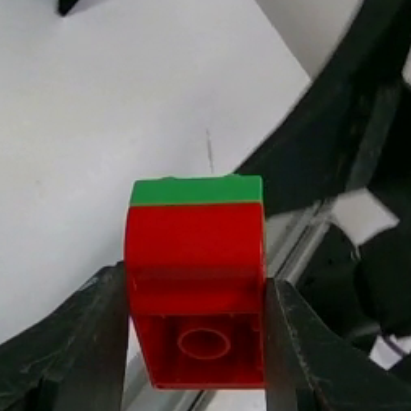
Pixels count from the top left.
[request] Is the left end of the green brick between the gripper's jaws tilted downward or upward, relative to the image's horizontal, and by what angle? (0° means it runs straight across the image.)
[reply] 3 degrees down
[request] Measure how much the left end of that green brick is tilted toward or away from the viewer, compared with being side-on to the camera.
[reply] 6 degrees away
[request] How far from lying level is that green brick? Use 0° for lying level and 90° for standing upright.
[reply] 46 degrees
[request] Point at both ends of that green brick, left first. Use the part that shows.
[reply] 130,194 and 262,188
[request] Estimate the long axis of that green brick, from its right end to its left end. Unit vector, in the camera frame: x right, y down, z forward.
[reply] x=-1.00, y=0.04, z=0.09
